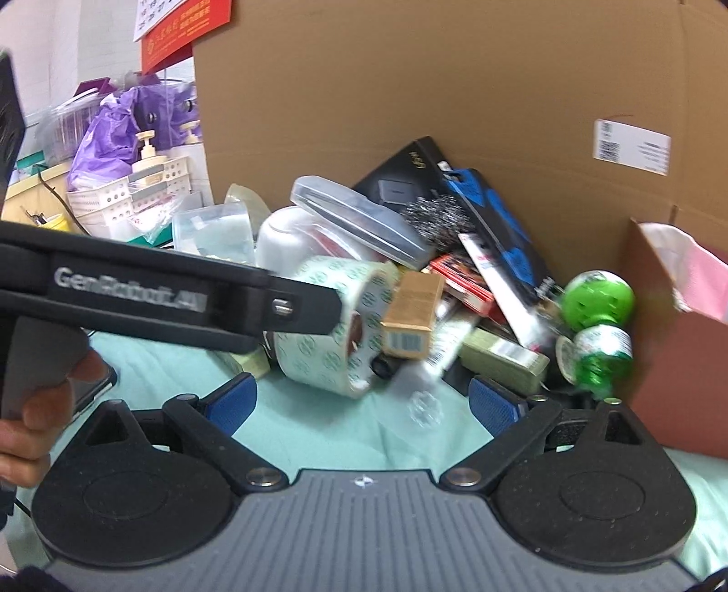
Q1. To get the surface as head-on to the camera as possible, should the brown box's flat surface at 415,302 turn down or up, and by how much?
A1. Turn it down by 58 deg

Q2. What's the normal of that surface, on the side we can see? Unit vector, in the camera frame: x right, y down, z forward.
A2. (-0.02, -0.85, -0.52)

